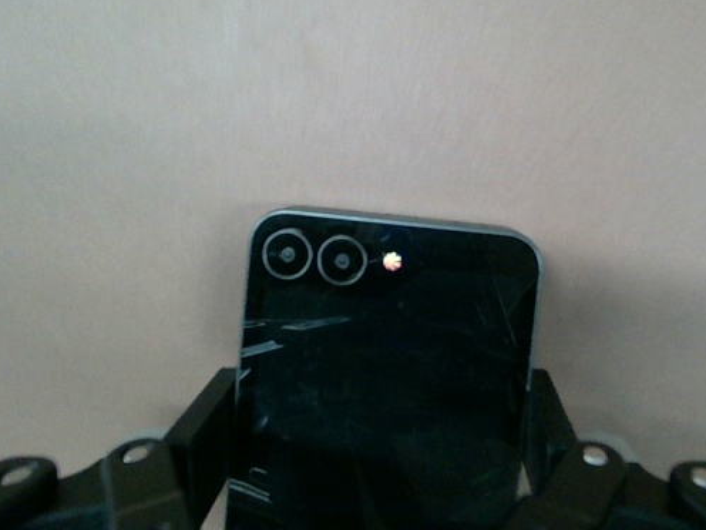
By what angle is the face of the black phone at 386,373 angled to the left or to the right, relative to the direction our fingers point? right by 1 degree
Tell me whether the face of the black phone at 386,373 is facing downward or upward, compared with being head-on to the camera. down
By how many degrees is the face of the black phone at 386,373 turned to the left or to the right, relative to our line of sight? left by 2 degrees
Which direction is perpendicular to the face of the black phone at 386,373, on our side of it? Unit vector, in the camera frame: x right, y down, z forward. (-0.10, 0.12, -0.99)
